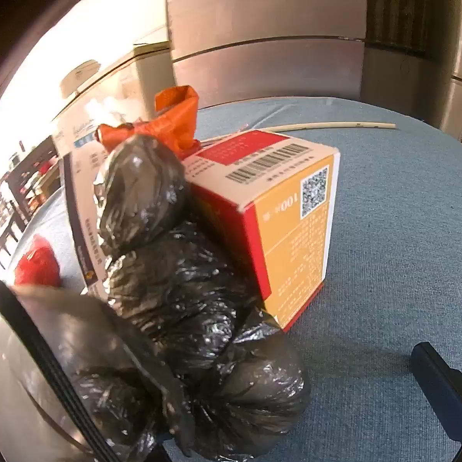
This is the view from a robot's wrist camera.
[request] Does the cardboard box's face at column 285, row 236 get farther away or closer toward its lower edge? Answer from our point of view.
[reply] farther away
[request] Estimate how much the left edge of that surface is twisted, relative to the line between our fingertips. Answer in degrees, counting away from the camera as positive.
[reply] -53
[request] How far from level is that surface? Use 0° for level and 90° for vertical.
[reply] 88°
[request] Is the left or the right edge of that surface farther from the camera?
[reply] the right edge
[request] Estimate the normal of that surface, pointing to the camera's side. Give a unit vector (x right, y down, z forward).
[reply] x=0.62, y=0.38, z=-0.69
